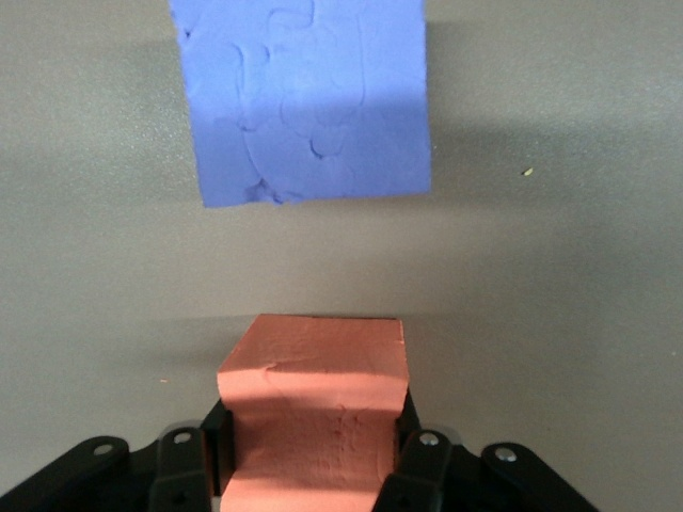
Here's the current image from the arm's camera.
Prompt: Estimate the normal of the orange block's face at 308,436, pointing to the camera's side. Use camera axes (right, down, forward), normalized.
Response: x=-0.04, y=0.21, z=-0.98

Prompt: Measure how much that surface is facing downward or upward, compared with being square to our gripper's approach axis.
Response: 8° down

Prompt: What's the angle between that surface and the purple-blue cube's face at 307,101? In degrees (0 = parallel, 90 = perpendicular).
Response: 4°

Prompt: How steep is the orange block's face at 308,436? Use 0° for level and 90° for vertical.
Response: 3°

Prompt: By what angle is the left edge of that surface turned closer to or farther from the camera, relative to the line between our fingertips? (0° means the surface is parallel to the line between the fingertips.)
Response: 2° farther

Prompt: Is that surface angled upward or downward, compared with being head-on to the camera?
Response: Down

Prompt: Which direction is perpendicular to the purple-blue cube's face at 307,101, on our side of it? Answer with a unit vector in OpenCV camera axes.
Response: x=0.03, y=0.24, z=-0.97

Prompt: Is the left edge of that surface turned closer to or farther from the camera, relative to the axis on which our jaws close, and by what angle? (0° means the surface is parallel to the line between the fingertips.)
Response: 2° closer

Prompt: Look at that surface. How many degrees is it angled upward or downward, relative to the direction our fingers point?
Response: 9° down

